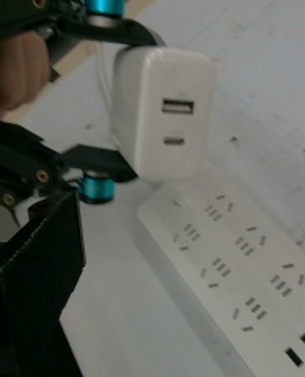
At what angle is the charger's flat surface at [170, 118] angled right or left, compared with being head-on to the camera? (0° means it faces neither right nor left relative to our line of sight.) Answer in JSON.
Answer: {"direction": "right", "degrees": 14}
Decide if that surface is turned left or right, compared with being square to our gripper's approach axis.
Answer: right
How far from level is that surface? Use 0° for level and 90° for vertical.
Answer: 63°
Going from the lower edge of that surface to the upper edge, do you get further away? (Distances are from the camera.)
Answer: no
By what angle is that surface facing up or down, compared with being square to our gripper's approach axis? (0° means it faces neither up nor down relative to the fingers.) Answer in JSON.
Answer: {"direction": "down", "degrees": 5}
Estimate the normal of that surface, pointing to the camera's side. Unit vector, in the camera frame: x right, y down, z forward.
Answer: x=0.19, y=0.38, z=-0.90
